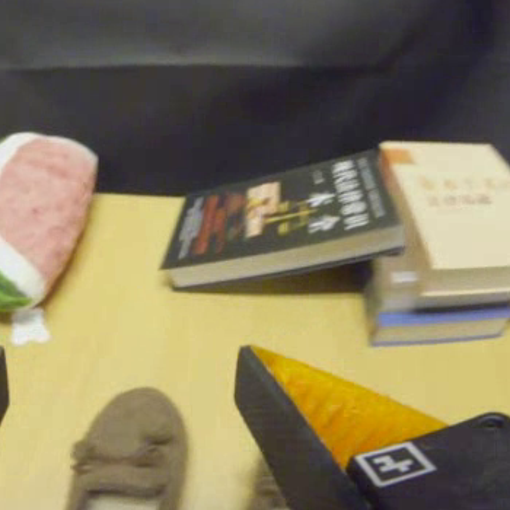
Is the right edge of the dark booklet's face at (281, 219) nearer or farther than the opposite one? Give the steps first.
Normal (right, down, forward): x=-0.31, y=-0.70, z=-0.65
Result: Nearer.
